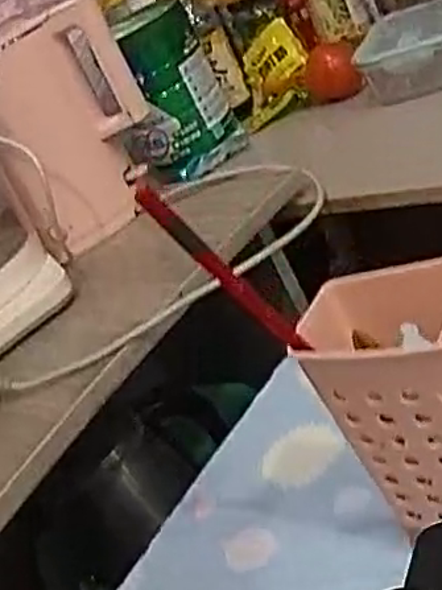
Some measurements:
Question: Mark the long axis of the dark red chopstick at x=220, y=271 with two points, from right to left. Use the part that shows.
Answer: x=306, y=353 and x=137, y=186

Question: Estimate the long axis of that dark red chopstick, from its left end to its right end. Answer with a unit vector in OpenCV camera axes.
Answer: x=0.68, y=0.63, z=0.38

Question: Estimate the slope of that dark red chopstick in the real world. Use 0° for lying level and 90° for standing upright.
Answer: 74°.

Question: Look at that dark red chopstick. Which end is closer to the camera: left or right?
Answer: Left.

